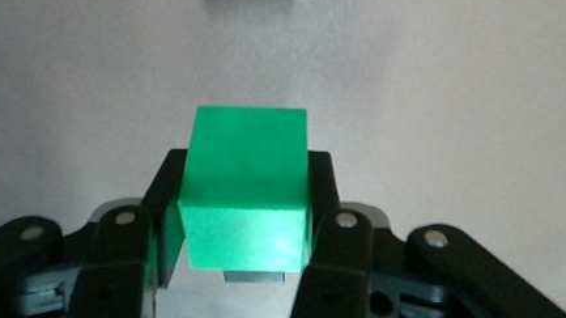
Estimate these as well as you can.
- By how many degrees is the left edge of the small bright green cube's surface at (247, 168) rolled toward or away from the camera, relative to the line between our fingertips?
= 2 degrees away.
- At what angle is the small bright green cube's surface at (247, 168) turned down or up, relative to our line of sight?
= 39 degrees up.
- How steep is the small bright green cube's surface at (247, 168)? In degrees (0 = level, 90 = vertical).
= 85 degrees.
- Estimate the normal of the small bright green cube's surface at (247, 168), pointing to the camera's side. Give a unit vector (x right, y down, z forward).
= x=-0.04, y=-0.64, z=-0.76
